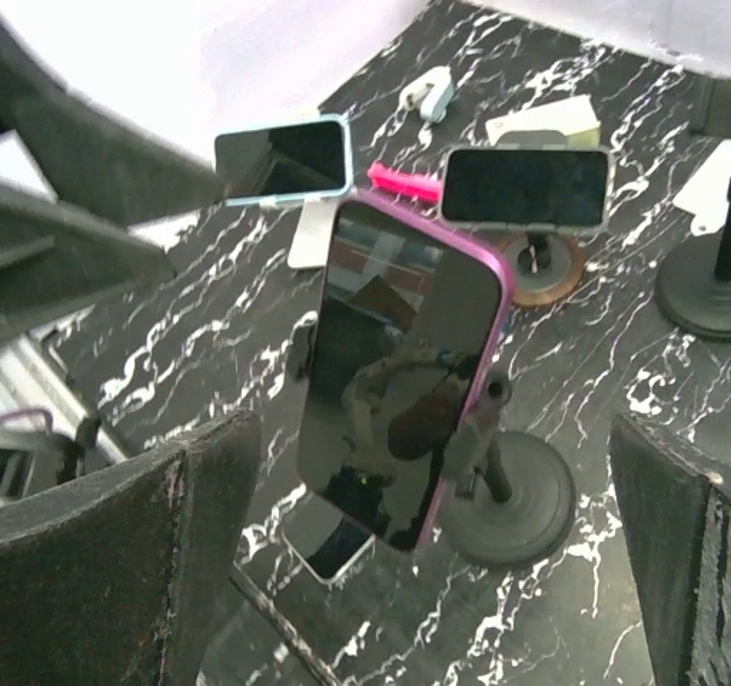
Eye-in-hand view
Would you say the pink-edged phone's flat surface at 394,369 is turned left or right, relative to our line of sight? Left.
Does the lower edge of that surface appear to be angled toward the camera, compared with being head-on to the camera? No.
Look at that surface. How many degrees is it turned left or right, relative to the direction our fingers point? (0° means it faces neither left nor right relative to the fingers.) 33 degrees left.
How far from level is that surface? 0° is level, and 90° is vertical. 52 degrees.
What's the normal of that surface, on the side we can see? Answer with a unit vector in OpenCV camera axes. (-0.61, 0.34, -0.72)
